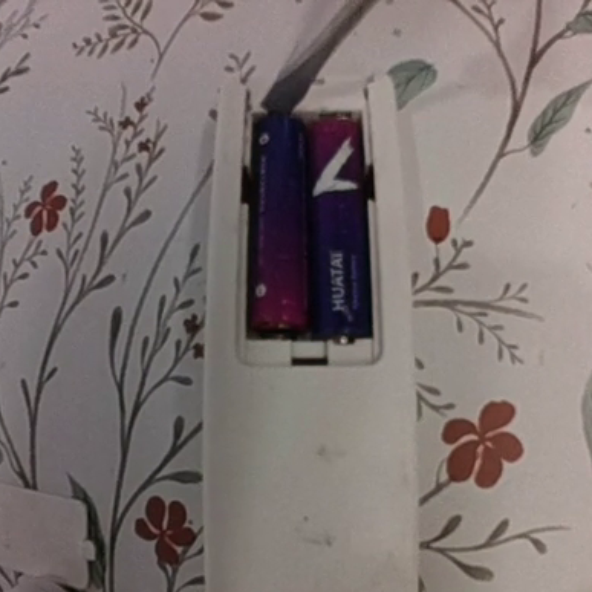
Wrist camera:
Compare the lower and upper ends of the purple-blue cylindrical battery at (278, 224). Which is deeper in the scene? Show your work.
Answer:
Ends: lower (277, 334); upper (281, 114)
Axis, upper to lower (right, down, forward): (0.00, 0.95, -0.30)
Result: the upper end
